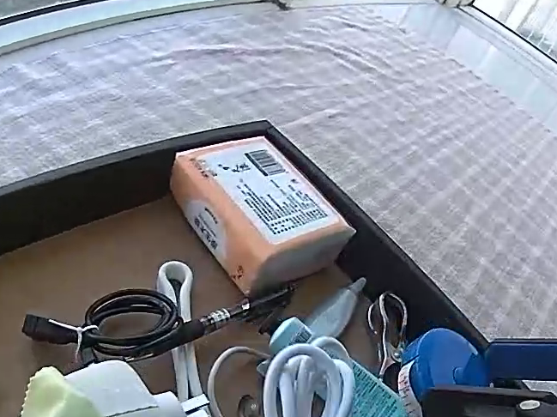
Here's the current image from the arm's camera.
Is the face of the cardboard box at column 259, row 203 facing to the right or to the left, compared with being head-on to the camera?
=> right
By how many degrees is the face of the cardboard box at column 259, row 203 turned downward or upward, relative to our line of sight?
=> 48 deg up
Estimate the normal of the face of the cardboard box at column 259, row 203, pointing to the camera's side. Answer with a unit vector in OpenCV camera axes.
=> x=0.29, y=-0.71, z=-0.64
